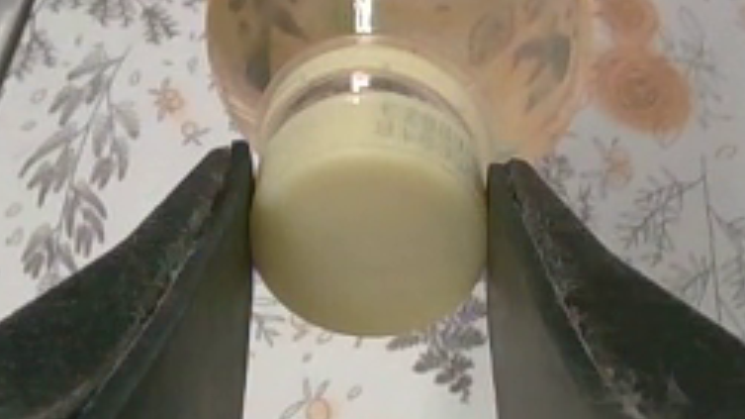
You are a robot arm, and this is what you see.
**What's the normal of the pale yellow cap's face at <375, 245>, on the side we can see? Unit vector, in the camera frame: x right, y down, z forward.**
x=0.03, y=0.56, z=-0.83

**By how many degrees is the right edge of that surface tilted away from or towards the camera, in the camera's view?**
Away by 2 degrees.

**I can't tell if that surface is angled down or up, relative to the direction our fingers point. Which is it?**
Up.

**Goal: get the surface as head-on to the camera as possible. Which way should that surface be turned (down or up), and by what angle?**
Turn it up by 36 degrees.

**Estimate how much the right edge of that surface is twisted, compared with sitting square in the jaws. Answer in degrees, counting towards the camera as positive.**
-2

